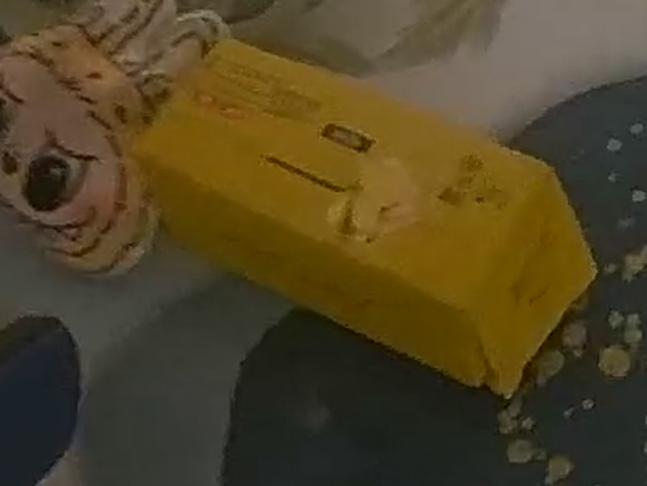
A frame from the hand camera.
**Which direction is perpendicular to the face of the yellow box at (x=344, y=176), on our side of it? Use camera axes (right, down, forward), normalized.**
[-0.20, -0.49, -0.85]

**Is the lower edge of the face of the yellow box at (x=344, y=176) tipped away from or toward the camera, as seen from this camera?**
toward the camera

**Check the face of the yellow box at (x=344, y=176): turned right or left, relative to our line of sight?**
left

